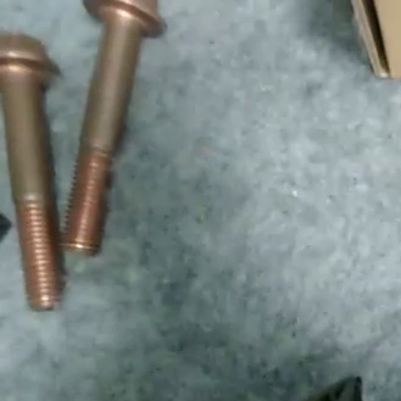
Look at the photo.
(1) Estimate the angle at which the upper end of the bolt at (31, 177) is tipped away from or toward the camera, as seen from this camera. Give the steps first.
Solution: Ends: upper (20, 34); lower (45, 309)
Axis, lower to upper (right, down, forward): x=-0.09, y=-0.96, z=0.27
Result: away from the camera by 18°
